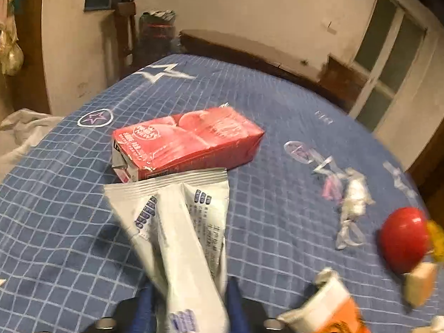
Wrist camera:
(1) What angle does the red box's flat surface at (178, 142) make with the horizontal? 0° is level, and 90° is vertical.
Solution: 1°
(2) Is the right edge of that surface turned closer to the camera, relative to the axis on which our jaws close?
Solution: No
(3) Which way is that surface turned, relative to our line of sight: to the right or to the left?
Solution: To the right
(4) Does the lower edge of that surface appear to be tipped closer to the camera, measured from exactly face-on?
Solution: Yes
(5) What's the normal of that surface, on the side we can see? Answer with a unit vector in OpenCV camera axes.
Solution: (0.28, -0.71, -0.64)
